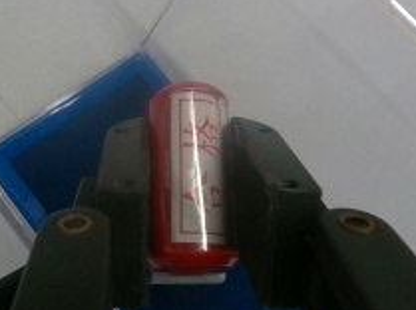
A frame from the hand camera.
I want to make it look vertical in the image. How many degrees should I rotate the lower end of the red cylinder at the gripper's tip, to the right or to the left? turn it 1° to the right
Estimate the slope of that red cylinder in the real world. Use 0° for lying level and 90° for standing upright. 1°
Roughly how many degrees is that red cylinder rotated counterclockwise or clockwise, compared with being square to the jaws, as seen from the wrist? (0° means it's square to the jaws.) 4° clockwise
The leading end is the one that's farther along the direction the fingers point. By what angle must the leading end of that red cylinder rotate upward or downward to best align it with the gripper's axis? turn it 51° downward
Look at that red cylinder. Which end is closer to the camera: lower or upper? the lower end
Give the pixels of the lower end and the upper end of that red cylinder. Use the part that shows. (185, 275) and (190, 82)
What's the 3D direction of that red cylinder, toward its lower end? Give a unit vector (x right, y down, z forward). [-0.01, 0.95, -0.31]
